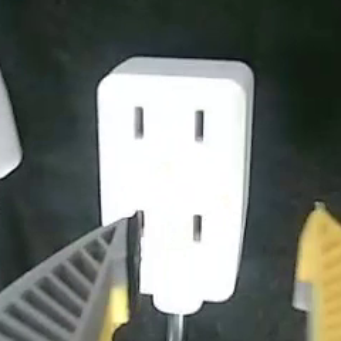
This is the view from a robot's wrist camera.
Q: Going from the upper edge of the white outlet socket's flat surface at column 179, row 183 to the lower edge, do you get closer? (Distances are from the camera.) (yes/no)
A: no
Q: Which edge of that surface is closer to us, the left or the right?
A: right
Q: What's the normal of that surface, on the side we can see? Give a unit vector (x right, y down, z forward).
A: [-0.20, 0.36, -0.91]
